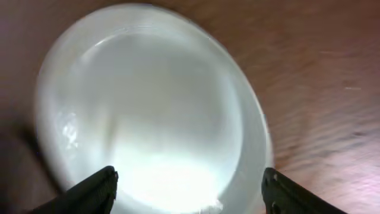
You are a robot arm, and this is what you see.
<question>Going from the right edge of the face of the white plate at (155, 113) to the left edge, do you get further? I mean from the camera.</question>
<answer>Yes.</answer>
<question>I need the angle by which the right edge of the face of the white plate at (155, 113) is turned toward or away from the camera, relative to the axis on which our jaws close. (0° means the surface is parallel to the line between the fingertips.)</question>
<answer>16° toward the camera.</answer>
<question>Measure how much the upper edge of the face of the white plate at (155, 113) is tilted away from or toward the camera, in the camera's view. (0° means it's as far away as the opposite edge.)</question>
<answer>12° toward the camera.</answer>
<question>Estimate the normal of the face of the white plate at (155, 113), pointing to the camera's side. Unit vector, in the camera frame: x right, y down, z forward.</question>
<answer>(-0.27, 0.16, -0.95)</answer>
